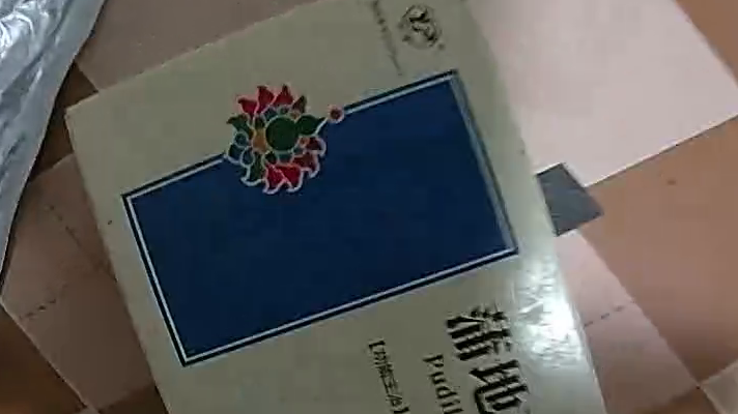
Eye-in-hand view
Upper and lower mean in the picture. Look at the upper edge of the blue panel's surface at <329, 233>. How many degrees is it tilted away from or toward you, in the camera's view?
3° toward
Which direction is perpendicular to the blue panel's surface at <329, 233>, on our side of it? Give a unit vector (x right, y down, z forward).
[-0.01, 0.00, -1.00]
